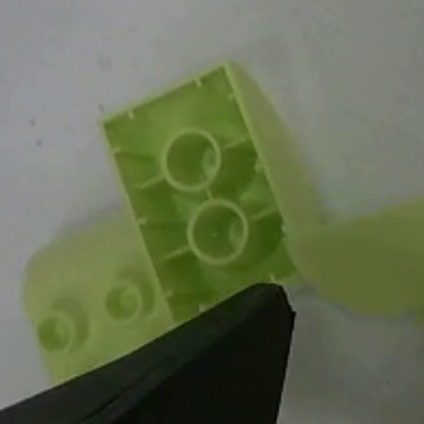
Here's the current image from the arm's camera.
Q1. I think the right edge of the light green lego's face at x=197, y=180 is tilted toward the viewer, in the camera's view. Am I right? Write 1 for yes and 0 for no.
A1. 1

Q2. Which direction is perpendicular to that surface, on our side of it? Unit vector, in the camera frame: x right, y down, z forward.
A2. (-0.40, -0.03, -0.92)

